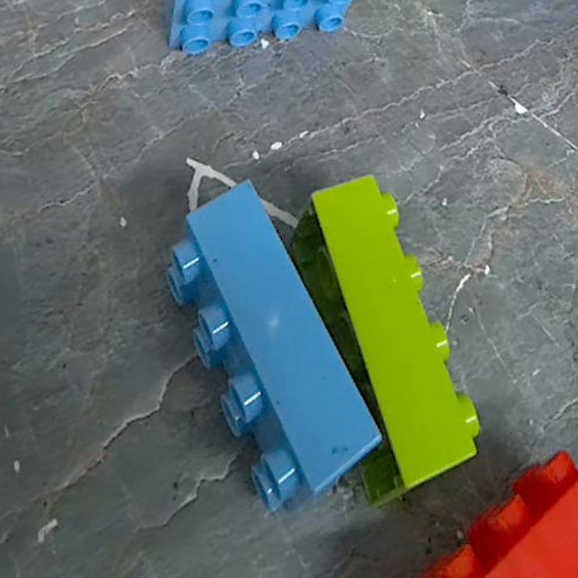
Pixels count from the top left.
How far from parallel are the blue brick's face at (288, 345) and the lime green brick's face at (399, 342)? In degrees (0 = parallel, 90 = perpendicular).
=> 1 deg
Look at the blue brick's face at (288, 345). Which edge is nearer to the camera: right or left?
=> Left
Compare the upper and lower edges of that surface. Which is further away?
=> Upper
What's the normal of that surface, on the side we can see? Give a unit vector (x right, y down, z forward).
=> (0.16, -0.27, -0.95)
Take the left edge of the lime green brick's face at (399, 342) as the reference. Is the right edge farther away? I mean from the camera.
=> Yes
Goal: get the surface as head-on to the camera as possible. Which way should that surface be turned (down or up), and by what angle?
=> Turn it down by 14 deg
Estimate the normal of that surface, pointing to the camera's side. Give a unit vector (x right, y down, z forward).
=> (0.15, -0.27, -0.95)
